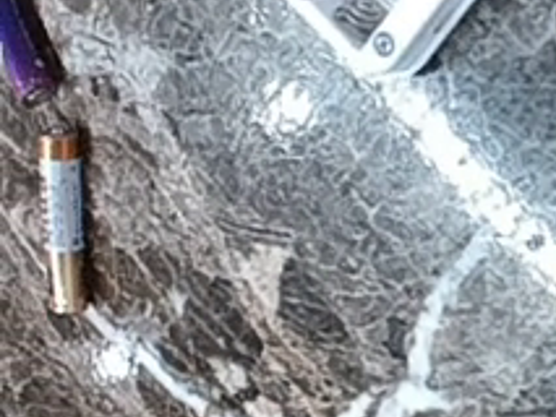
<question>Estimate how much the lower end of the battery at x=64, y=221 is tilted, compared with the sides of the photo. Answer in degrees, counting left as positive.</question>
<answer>-3</answer>
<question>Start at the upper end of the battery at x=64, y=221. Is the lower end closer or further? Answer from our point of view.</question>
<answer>Further.</answer>
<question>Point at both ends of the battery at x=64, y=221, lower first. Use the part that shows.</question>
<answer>x=71, y=314 and x=62, y=128</answer>
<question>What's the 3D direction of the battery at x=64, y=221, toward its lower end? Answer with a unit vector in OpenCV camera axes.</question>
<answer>[-0.01, 0.97, 0.22]</answer>
